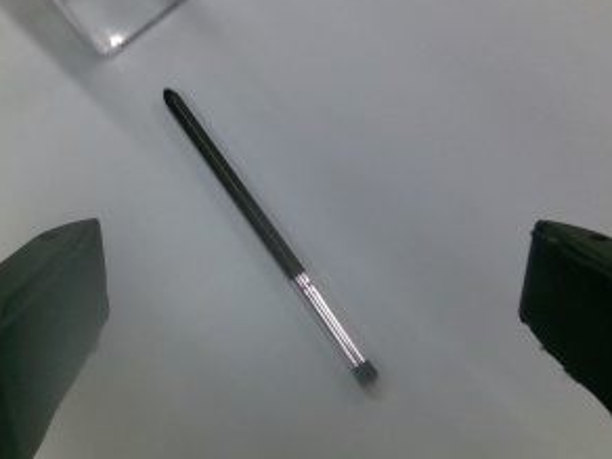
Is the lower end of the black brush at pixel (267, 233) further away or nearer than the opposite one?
Nearer

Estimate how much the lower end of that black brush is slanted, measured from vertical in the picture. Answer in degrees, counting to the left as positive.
-36

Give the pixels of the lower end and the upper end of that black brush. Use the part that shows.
(373, 381) and (165, 90)

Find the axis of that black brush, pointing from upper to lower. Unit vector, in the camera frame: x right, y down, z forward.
[0.59, 0.80, -0.11]

